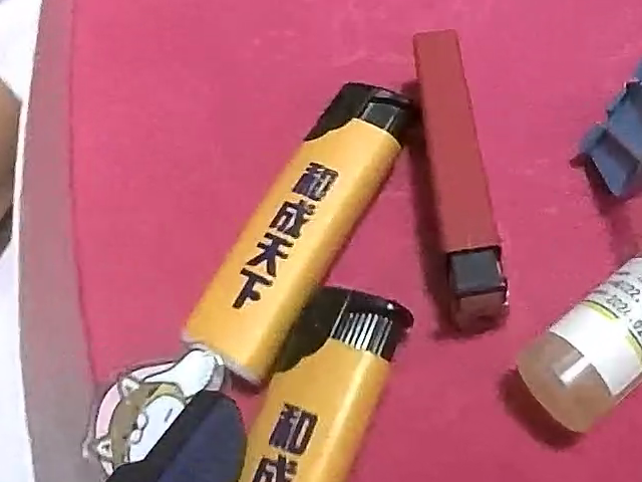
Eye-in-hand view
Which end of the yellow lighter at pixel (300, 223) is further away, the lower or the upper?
The upper end.
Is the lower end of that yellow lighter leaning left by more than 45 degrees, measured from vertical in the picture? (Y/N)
N
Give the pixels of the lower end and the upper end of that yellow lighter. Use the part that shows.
(215, 362) and (393, 87)
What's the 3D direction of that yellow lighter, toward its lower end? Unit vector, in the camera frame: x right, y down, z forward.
(-0.51, 0.80, -0.32)
